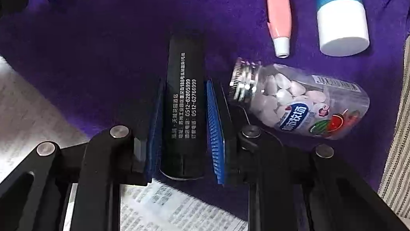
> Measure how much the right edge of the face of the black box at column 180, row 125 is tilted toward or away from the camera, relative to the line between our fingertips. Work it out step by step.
Normal (right, down, forward): [0.02, -0.12, -0.99]
Line between the fingertips: [1.00, -0.01, 0.08]
Result: 3 degrees toward
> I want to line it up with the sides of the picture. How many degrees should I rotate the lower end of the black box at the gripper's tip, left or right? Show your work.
Ends: lower column 181, row 181; upper column 189, row 32
Result: turn it 3 degrees right
